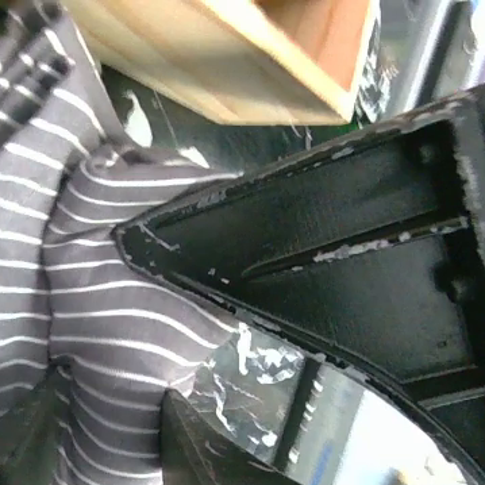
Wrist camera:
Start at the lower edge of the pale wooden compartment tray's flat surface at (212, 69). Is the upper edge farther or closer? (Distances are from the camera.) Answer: closer
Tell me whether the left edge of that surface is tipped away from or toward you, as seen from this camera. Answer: away
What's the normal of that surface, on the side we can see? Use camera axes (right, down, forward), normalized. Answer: x=-0.19, y=0.98, z=-0.02
